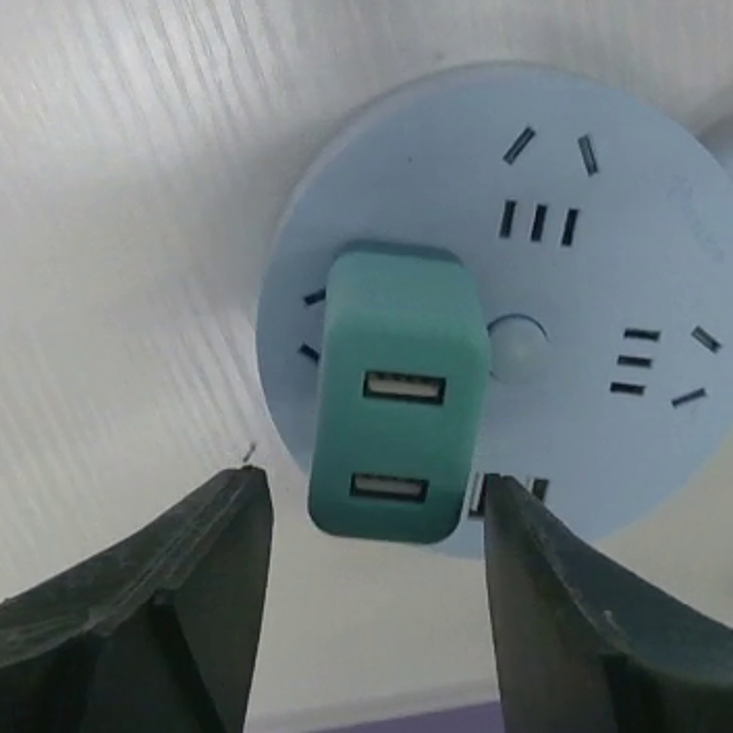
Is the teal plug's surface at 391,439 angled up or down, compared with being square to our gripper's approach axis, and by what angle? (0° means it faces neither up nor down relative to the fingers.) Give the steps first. Normal (right, down, forward): x=-0.06, y=0.33, z=-0.94
Fingers: x=0.04, y=-0.75, z=0.66
Result: 30° up
